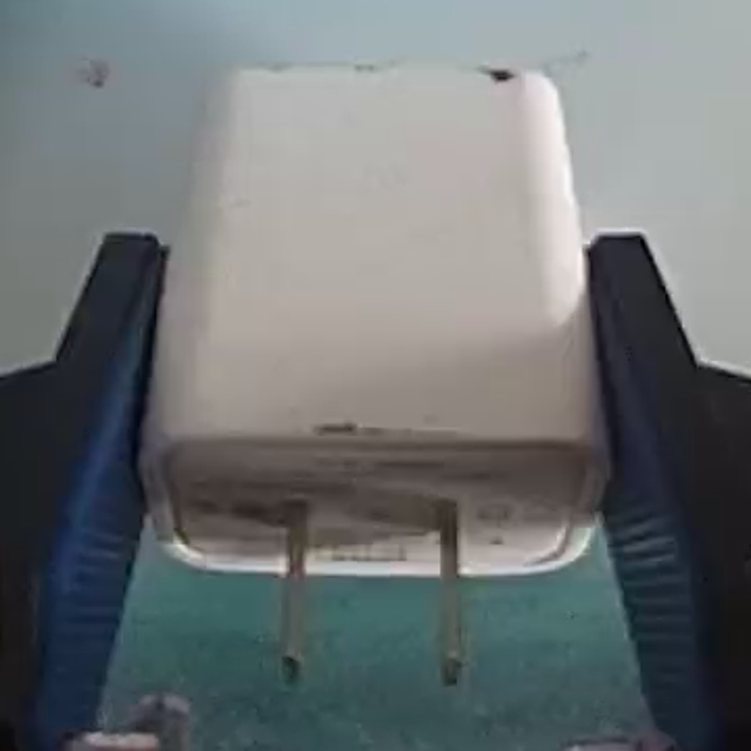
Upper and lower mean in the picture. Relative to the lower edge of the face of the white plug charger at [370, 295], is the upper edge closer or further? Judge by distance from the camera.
Further.

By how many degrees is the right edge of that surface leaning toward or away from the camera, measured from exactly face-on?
2° toward the camera.

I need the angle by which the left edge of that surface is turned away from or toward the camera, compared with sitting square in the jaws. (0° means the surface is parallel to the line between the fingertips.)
2° away from the camera.

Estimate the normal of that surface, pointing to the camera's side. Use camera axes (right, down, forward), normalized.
(-0.03, -0.45, -0.89)

